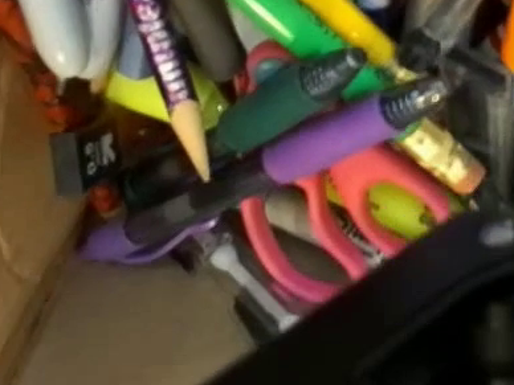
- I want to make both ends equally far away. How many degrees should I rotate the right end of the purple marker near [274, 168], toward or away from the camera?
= Turn it 51 degrees away from the camera.
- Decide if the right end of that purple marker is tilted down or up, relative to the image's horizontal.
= Up.
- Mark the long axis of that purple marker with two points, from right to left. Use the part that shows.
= [444, 82] and [85, 263]
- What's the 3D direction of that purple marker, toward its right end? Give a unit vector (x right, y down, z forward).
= [0.58, -0.28, -0.76]
